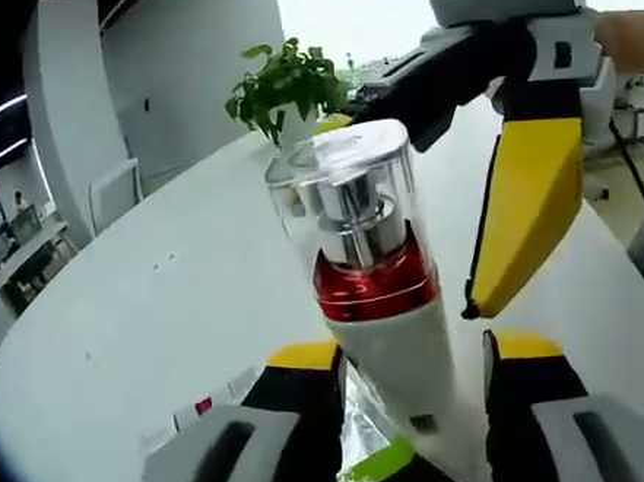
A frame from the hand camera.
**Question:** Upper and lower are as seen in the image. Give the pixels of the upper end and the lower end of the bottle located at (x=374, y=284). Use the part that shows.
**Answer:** (x=326, y=132) and (x=432, y=429)

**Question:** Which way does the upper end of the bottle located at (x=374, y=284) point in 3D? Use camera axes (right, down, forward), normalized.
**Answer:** x=-0.32, y=-0.86, z=-0.40

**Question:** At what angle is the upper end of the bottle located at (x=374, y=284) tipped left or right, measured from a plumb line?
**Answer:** 0 deg

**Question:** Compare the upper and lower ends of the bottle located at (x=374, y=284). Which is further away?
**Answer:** Lower

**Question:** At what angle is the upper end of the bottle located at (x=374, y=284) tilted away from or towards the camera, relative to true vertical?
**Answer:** 6 deg away

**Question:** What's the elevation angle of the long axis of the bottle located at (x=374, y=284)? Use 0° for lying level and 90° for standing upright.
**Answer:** 84 deg

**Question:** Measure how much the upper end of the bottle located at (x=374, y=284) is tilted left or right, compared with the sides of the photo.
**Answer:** 20 deg left

